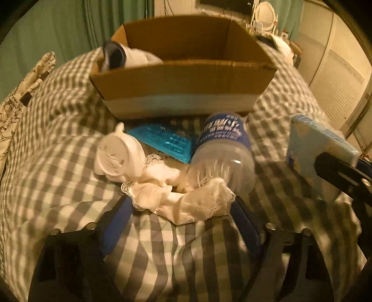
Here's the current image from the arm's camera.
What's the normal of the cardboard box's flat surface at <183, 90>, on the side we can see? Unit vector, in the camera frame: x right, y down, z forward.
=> x=0.10, y=0.91, z=-0.40
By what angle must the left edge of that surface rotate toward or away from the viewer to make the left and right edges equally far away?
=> Turn it away from the viewer by 7 degrees.
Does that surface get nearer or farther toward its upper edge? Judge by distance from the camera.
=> Nearer.
